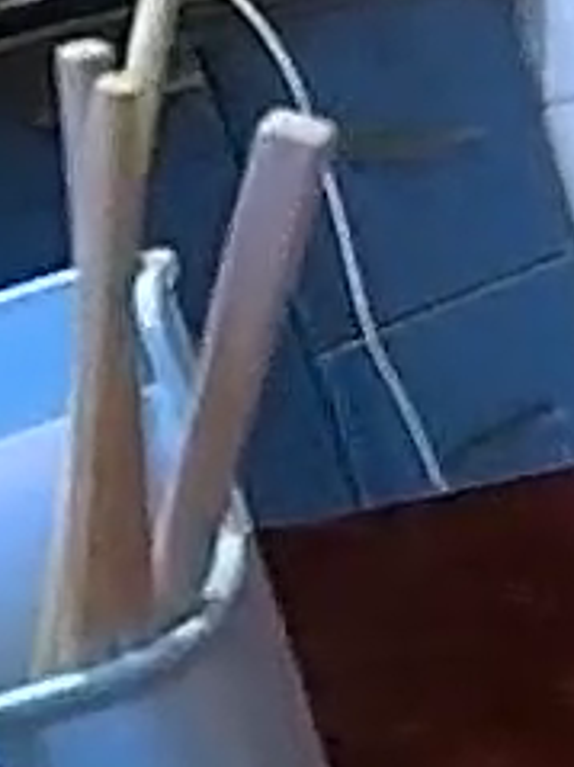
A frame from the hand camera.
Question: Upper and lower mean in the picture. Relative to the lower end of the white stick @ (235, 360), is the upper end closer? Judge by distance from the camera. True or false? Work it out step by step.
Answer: Ends: upper (302, 110); lower (171, 613)
Axis, lower to upper (right, down, forward): x=0.23, y=-0.87, z=-0.43
Result: true

